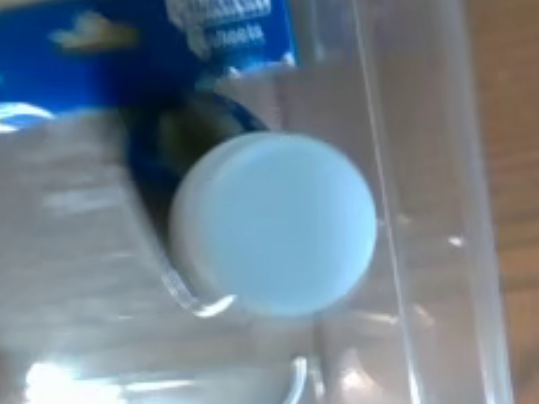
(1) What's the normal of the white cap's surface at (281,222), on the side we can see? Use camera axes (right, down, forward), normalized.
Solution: (0.22, 0.16, -0.96)
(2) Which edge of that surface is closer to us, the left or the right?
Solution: Left.
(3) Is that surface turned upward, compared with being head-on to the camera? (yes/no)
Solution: No.
